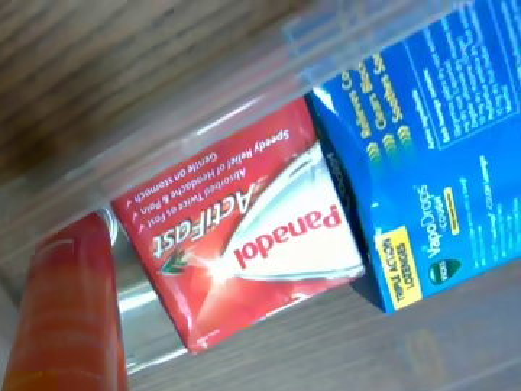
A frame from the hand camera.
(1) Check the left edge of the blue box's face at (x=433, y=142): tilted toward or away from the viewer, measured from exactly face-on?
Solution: Toward.
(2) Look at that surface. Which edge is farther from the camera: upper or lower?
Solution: Lower.
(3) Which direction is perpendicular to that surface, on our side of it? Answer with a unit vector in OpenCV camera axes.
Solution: (0.33, 0.26, -0.91)
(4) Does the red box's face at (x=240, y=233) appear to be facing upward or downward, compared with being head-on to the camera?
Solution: Down.
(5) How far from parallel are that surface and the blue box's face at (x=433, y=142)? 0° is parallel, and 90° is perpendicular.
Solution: 5°.
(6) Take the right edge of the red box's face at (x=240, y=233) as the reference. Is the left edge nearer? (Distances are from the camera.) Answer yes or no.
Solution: Yes.
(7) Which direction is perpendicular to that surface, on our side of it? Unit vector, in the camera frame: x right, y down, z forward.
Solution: (0.40, 0.26, -0.88)
